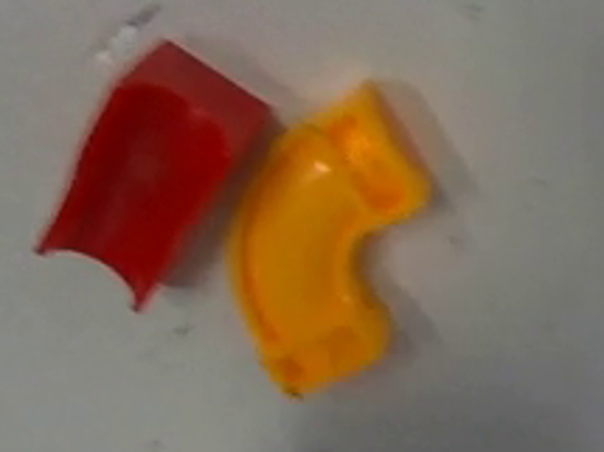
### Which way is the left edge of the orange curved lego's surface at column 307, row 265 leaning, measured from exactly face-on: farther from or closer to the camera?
Farther

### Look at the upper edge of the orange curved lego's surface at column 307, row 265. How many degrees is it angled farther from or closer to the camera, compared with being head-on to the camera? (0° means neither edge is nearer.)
25° closer

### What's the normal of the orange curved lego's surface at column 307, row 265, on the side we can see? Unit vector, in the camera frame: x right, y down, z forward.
x=-0.17, y=0.39, z=-0.91

